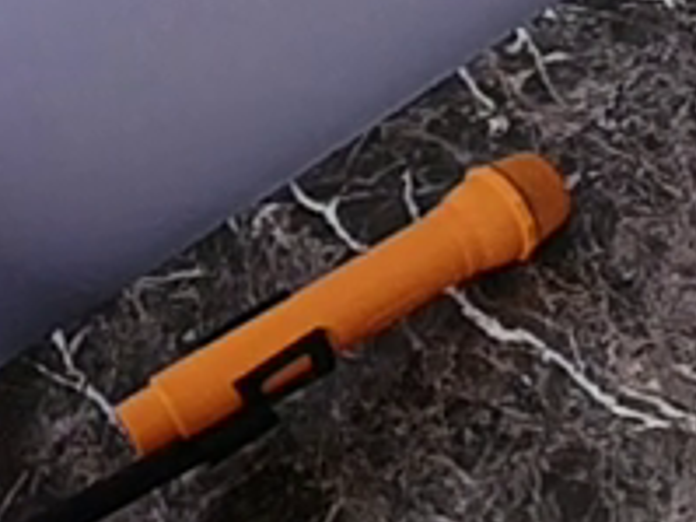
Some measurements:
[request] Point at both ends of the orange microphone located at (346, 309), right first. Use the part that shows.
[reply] (559, 174) and (129, 437)
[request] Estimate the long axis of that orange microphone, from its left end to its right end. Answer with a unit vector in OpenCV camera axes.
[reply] x=0.82, y=-0.50, z=0.28
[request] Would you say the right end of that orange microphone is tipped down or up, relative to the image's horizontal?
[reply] up
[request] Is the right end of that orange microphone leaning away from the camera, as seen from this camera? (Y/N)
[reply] Y
